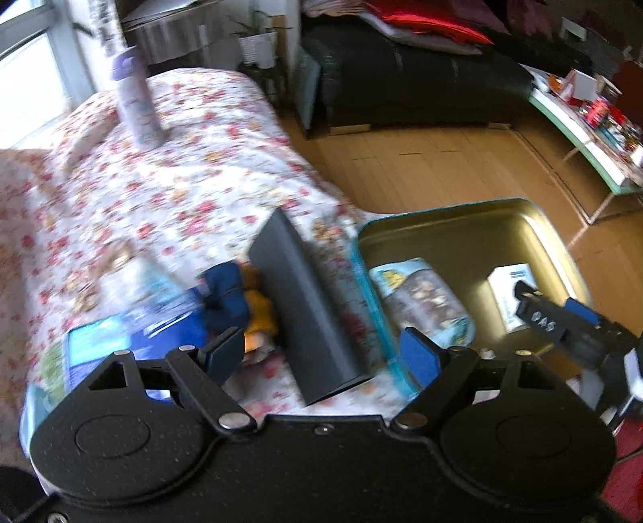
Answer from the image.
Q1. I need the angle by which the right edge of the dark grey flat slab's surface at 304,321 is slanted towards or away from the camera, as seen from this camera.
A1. 50 deg towards

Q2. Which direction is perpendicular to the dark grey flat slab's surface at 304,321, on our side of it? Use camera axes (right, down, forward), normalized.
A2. x=-0.72, y=-0.05, z=-0.69

